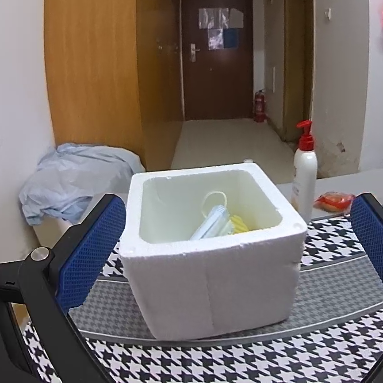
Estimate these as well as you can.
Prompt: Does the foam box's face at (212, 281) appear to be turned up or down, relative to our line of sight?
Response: down

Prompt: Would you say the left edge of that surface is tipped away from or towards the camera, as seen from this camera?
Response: towards

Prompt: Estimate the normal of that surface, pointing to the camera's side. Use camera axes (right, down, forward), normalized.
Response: (0.11, 0.49, -0.87)

